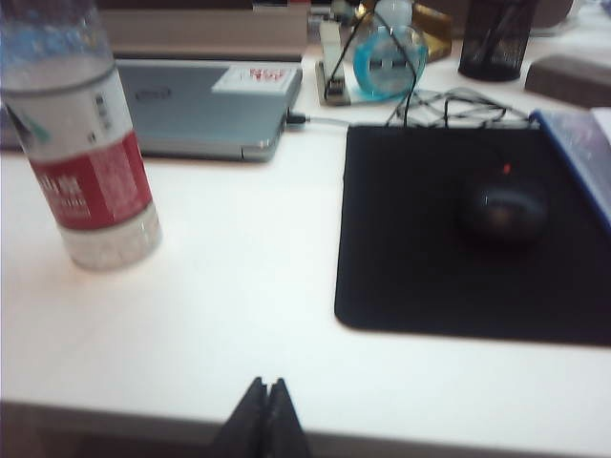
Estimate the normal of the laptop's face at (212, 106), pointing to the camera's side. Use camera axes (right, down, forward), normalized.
x=-0.03, y=-0.79, z=-0.61
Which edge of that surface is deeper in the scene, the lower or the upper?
upper
